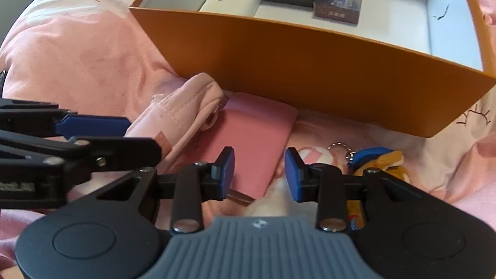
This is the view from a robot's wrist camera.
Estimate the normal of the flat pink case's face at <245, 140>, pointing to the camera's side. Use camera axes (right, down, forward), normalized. (-0.16, -0.34, -0.93)
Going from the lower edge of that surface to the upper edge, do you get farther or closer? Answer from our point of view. farther
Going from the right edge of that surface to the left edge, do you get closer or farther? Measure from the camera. farther
